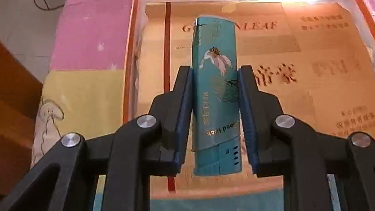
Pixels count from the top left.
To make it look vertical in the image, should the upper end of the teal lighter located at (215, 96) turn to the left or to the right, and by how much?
turn it right by 1°
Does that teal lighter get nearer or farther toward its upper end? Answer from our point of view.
farther
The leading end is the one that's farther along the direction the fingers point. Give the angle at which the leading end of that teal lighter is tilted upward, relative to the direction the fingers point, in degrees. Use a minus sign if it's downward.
45
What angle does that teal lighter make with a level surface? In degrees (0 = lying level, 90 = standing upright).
11°
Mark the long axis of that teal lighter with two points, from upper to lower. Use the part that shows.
(213, 16) and (217, 175)
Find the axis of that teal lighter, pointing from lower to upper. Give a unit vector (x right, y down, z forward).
(0.01, -0.99, 0.14)
